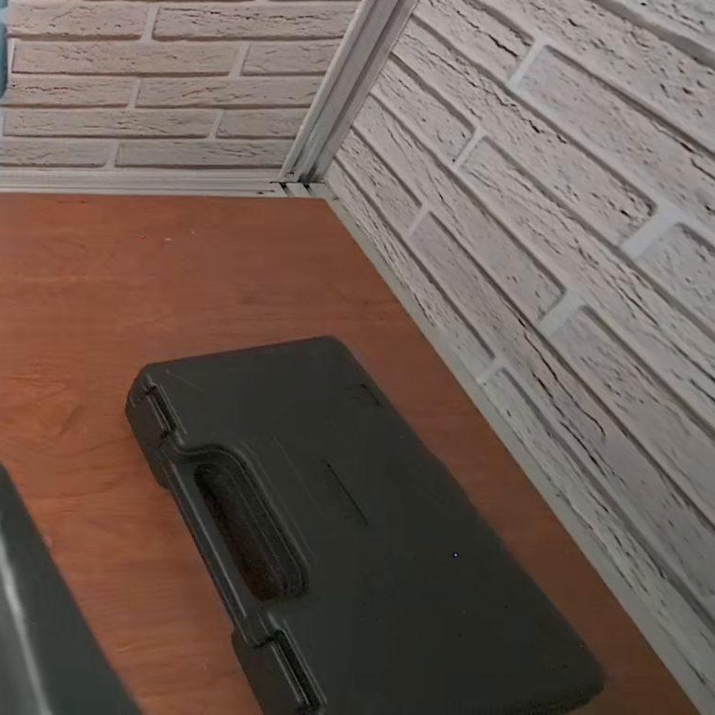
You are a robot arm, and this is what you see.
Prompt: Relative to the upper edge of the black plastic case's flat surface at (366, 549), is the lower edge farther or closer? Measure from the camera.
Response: Closer.

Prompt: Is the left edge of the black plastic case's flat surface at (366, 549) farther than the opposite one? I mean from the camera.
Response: No.

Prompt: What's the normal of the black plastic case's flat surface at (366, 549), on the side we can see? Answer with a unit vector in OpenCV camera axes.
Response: x=0.41, y=-0.62, z=-0.67

